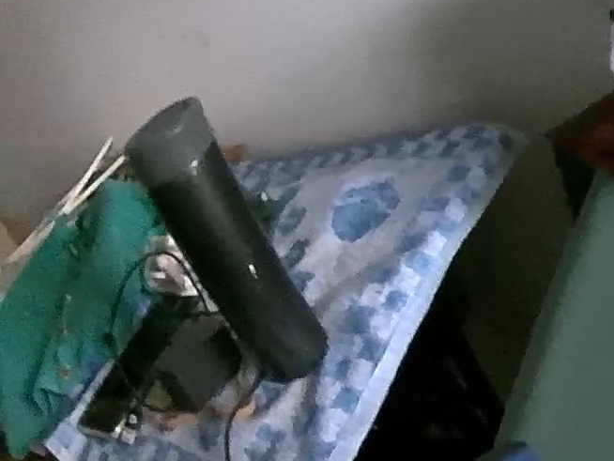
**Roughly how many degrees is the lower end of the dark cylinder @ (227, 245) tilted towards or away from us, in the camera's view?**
25 deg away.

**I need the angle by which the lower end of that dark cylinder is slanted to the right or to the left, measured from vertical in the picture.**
26 deg right.

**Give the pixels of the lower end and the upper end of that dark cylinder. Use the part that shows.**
(300, 378) and (168, 106)

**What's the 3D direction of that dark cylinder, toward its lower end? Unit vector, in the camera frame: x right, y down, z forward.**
(0.39, 0.81, 0.44)

